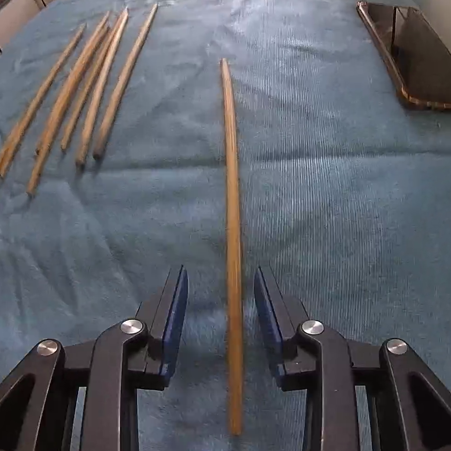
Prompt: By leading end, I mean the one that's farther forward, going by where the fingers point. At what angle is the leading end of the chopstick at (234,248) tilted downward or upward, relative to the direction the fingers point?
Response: Upward by 48 degrees

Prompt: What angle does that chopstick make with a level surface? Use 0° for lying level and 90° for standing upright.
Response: 1 degree

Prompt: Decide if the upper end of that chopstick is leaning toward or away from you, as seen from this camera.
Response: Away from me

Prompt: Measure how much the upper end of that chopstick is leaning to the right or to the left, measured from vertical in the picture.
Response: To the left by 1 degree

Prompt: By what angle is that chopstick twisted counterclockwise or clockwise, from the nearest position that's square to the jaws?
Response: 0 degrees

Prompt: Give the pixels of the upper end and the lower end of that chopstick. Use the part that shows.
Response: (227,59) and (236,435)

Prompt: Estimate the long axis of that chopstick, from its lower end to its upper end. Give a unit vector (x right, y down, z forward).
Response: x=-0.01, y=-0.93, z=0.38

